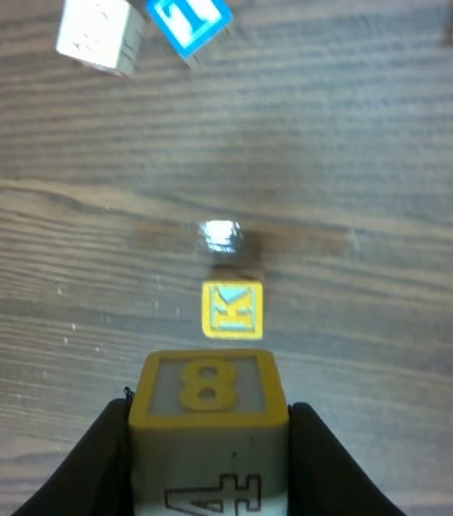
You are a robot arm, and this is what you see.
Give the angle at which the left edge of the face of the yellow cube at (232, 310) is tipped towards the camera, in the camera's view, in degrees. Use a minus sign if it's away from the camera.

-6

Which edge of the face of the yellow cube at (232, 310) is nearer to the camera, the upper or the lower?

upper

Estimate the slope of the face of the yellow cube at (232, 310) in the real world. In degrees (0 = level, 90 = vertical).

1°

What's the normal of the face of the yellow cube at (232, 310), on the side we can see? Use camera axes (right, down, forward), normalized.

[-0.12, 0.17, -0.98]

